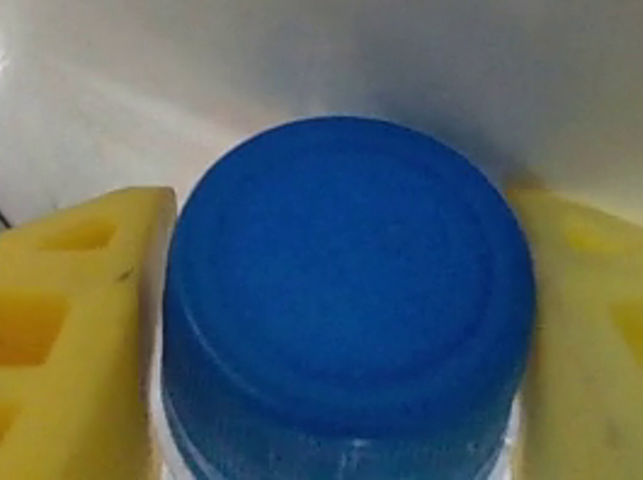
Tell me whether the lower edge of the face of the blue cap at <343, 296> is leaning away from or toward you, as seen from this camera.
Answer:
Toward.
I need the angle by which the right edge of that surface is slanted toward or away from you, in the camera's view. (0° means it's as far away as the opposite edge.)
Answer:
Away by 1 degree.
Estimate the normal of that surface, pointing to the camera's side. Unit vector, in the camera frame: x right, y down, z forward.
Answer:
(0.00, -0.40, -0.92)
